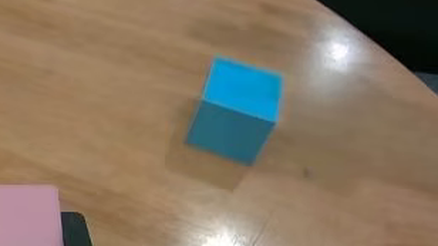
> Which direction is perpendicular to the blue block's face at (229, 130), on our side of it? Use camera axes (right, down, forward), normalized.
x=-0.16, y=0.72, z=-0.68
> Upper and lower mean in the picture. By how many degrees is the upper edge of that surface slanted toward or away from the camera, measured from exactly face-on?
47° toward the camera
